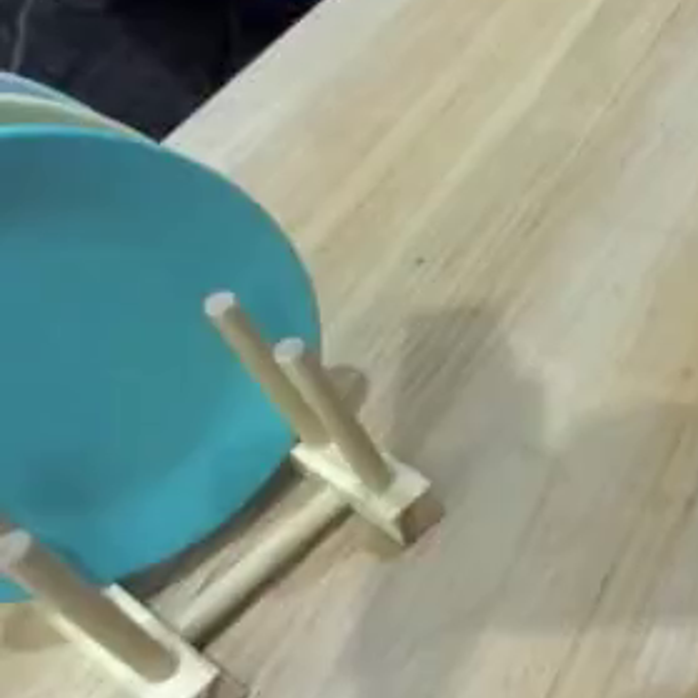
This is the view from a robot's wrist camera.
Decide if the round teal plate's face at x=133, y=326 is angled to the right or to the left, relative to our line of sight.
Right
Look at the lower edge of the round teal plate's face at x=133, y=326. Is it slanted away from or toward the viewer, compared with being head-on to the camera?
Away
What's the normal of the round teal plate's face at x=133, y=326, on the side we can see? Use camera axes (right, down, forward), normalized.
x=0.48, y=0.36, z=-0.80
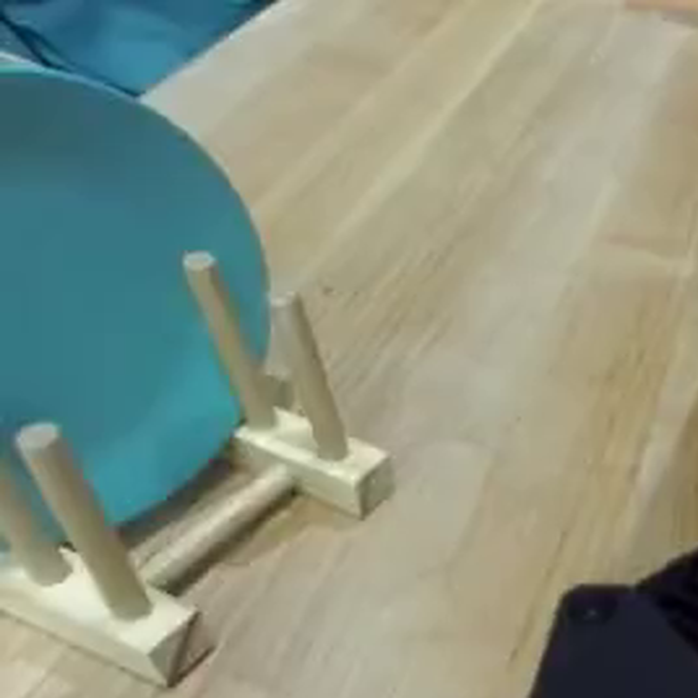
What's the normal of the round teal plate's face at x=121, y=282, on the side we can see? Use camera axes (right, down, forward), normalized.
x=0.65, y=0.24, z=-0.73
